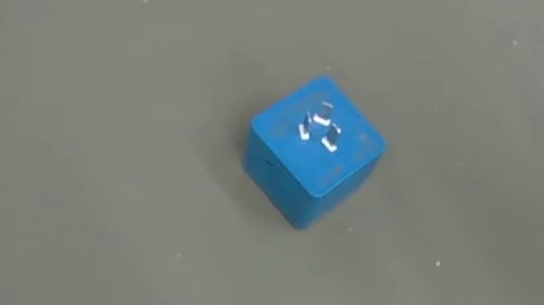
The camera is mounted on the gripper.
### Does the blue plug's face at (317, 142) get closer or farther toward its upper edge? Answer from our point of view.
Farther

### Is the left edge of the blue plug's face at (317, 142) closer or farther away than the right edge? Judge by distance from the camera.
Closer

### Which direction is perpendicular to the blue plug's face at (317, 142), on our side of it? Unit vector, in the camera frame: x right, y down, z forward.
(0.12, -0.41, -0.90)

